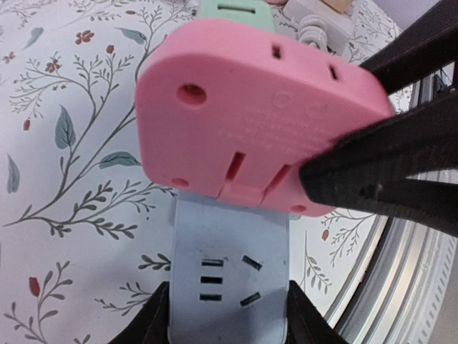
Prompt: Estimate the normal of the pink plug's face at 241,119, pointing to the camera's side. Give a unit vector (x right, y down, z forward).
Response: (-0.12, 0.83, -0.54)

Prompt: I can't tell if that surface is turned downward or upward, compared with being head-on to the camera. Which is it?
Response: Downward.

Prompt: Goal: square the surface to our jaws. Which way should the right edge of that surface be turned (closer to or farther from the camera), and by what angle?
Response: Turn it farther from the camera by 7°.

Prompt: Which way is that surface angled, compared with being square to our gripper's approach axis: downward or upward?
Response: Downward.

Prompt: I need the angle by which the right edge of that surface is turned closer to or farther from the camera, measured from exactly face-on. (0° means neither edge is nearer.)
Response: Closer to the camera by 7°.

